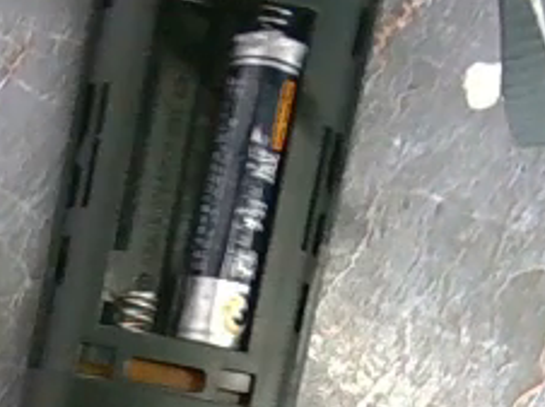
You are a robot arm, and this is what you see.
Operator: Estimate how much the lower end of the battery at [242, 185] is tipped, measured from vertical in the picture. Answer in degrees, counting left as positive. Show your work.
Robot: Ends: lower [210, 343]; upper [279, 8]
Result: 12
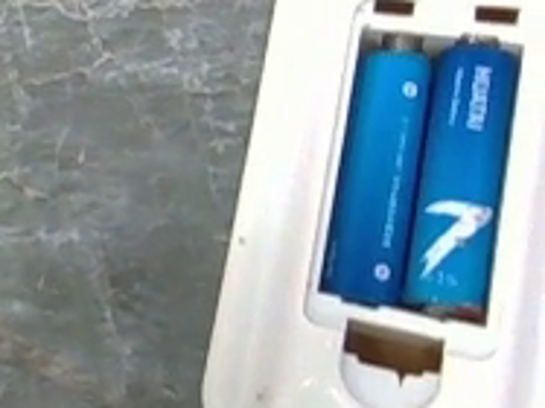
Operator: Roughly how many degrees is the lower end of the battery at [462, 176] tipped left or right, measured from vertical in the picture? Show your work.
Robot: Ends: lower [444, 312]; upper [480, 40]
Result: left by 8°
